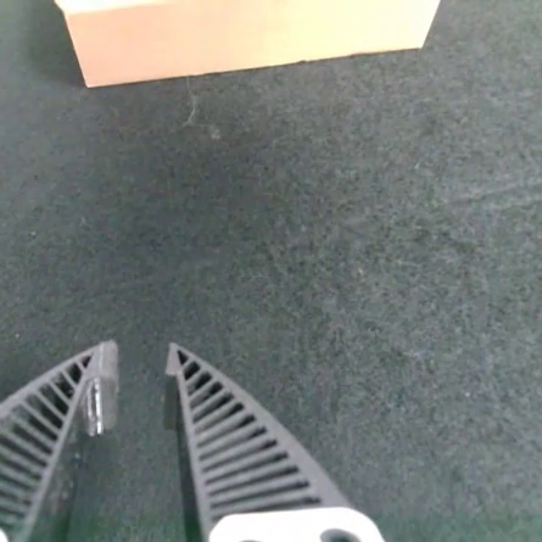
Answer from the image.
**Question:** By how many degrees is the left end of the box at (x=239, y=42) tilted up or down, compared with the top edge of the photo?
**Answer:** down by 4 degrees

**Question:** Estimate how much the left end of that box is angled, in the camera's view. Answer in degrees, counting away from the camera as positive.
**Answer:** -5

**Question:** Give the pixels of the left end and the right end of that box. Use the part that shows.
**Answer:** (x=61, y=55) and (x=436, y=28)

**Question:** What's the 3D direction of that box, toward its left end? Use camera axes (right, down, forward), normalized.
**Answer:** (-0.99, 0.04, -0.13)

